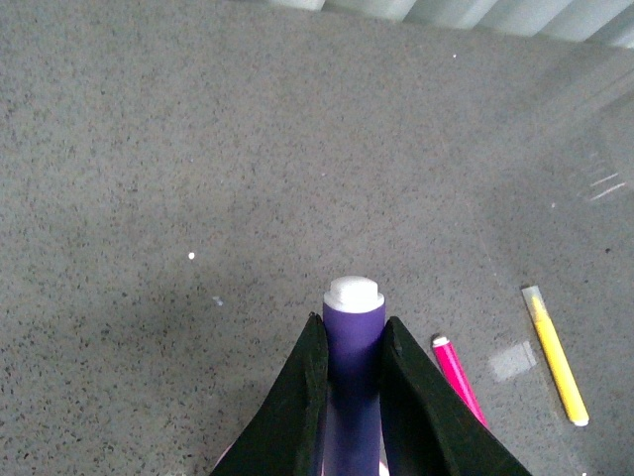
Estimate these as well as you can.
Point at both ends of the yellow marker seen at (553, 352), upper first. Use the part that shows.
(530, 287) and (581, 426)
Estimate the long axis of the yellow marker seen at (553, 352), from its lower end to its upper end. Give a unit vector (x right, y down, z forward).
x=-0.19, y=-0.92, z=0.33
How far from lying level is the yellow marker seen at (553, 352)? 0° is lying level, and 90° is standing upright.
0 degrees
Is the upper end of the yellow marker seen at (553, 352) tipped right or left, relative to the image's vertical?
Left
